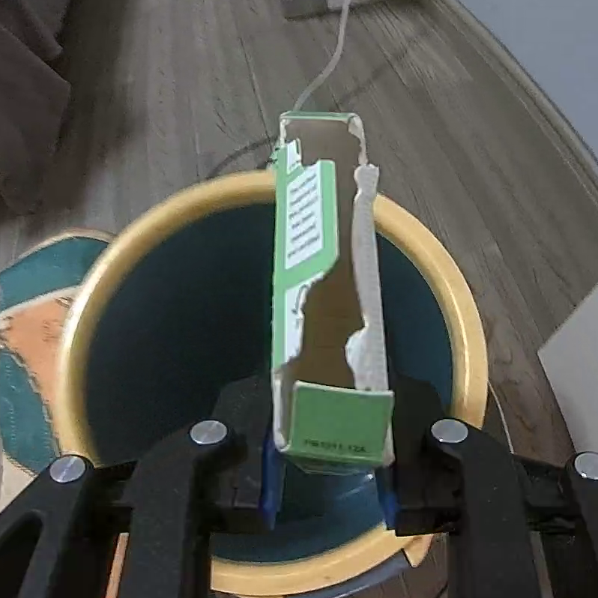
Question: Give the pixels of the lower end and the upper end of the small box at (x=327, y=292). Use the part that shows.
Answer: (x=338, y=471) and (x=317, y=111)

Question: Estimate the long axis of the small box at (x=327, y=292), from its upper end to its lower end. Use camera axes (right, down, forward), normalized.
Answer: x=0.02, y=0.93, z=-0.37

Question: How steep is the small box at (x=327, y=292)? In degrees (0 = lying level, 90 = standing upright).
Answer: 2 deg

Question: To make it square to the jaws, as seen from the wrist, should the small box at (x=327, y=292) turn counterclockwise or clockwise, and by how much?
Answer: Turn it clockwise by 4 deg

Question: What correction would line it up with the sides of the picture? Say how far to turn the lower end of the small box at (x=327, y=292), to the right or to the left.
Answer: Turn it to the left by 3 deg

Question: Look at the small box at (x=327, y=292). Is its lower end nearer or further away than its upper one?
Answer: Nearer

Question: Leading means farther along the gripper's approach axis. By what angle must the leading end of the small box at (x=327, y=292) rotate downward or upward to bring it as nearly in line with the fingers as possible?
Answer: Turn it downward by 46 deg

